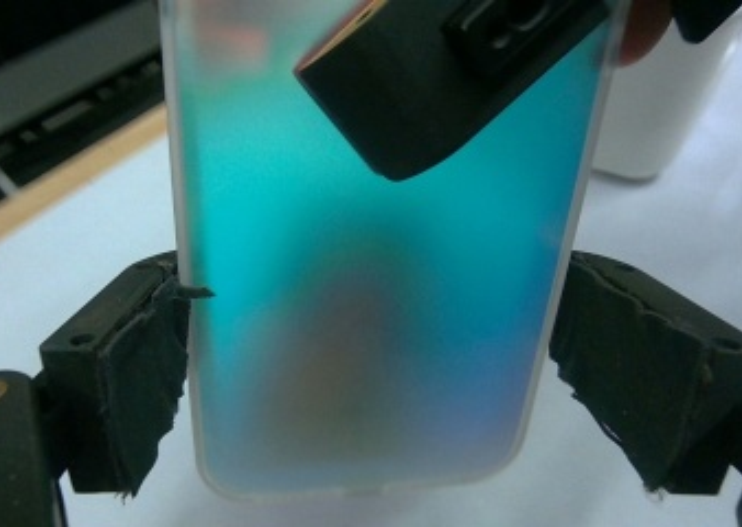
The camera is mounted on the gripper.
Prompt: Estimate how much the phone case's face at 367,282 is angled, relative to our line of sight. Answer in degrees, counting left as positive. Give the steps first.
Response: Normal (right, down, forward): x=0.14, y=0.41, z=-0.90
Result: -9

